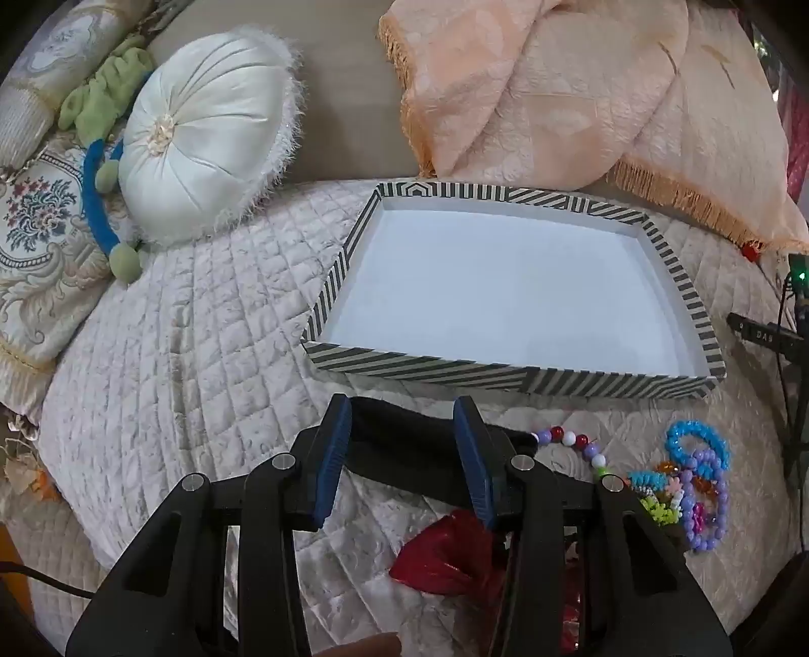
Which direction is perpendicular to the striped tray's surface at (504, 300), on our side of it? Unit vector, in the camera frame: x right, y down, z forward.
x=-0.09, y=-0.61, z=-0.79
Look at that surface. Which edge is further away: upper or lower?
Upper
